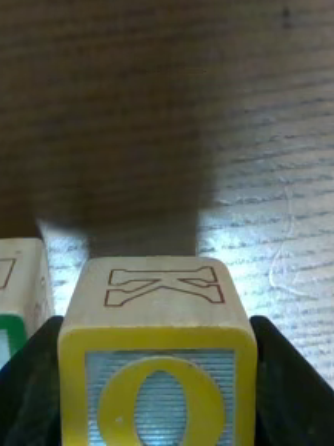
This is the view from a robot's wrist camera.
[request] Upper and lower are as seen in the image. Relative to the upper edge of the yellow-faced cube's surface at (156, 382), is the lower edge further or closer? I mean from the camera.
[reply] Further
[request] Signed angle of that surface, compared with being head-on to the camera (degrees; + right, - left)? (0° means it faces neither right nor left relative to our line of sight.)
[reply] 1
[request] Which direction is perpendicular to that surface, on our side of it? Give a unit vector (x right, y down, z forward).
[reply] [0.04, 0.23, -0.97]
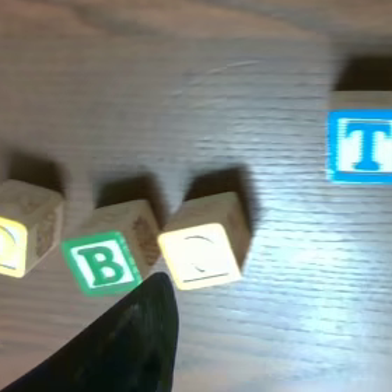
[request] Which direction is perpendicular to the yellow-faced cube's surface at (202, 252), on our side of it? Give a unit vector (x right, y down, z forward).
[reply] [-0.27, 0.43, -0.86]
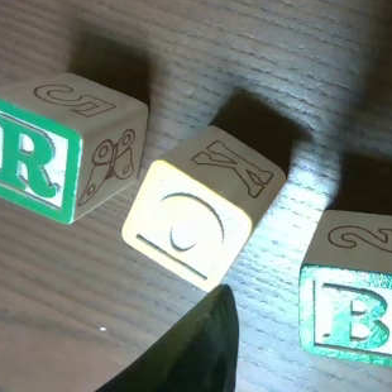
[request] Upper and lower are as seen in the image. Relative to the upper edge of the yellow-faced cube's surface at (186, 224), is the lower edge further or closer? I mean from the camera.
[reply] Further
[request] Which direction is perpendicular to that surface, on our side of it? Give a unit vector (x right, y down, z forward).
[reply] [-0.43, 0.41, -0.80]
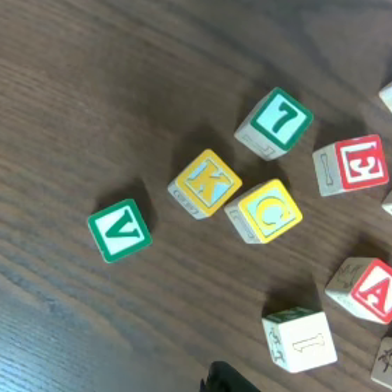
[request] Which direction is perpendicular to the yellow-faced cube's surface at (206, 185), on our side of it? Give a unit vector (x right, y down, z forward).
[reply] [0.23, -0.11, -0.97]
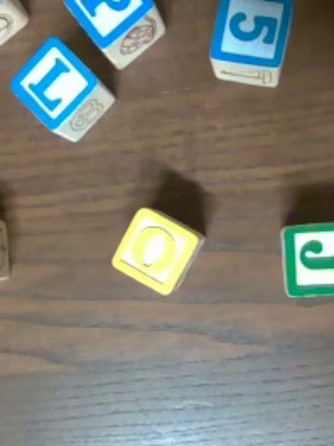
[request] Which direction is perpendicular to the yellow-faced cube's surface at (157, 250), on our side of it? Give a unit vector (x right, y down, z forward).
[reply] [-0.16, -0.02, -0.99]
